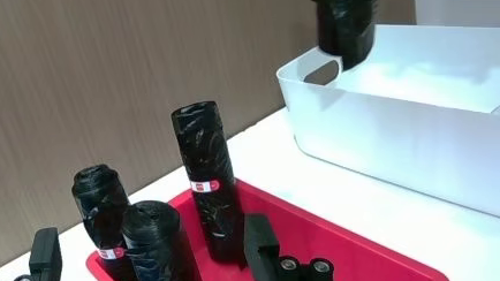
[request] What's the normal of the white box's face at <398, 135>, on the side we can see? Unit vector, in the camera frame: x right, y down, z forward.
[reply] (-0.69, 0.52, -0.51)
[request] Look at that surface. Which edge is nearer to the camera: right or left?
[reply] the right edge
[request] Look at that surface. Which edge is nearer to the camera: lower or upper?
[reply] the upper edge
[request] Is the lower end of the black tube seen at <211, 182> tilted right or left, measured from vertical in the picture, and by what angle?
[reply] 12 degrees right
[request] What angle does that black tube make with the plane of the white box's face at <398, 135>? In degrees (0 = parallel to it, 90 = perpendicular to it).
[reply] 10 degrees
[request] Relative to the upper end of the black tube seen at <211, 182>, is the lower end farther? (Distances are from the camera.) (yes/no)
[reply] yes
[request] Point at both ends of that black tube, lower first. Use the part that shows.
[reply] <229, 266> and <194, 103>
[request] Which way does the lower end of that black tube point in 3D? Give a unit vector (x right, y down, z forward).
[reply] (0.16, 0.91, 0.37)
